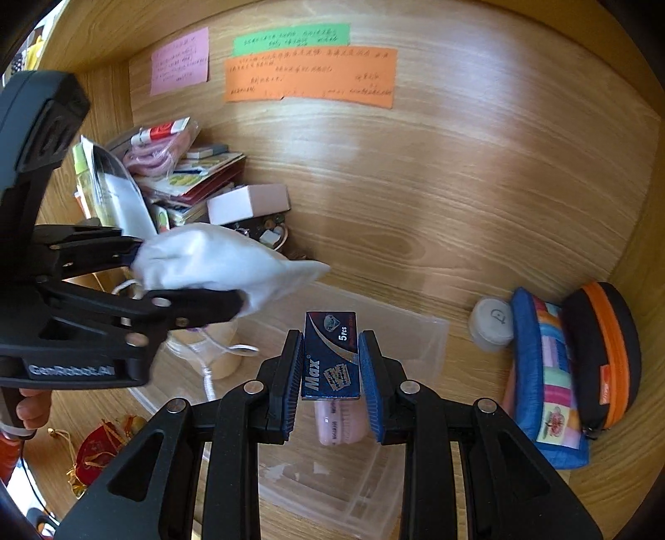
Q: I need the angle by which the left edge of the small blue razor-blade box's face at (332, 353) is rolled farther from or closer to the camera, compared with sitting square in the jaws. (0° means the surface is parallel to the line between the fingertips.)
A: Farther by 3 deg
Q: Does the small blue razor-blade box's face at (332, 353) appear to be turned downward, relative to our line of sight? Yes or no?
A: No
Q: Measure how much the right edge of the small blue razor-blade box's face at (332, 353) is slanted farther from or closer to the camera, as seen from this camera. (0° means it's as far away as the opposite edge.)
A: Closer by 3 deg
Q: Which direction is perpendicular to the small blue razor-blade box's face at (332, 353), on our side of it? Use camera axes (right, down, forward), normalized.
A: (-0.04, -0.68, -0.73)
